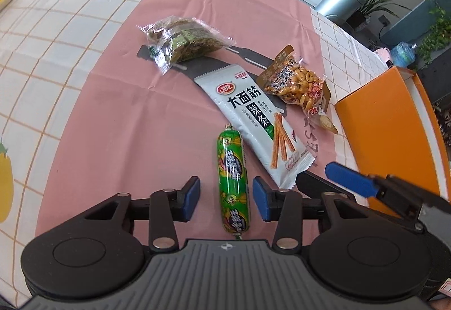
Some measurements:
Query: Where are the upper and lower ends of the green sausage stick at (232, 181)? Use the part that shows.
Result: (229, 126) and (235, 235)
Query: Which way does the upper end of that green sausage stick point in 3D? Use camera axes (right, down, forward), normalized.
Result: x=-0.05, y=-0.96, z=0.28
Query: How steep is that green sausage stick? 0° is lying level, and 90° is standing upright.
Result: 1 deg
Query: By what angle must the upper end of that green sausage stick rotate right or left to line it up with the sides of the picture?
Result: Turn it right by 3 deg
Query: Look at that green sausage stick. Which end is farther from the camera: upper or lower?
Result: Upper
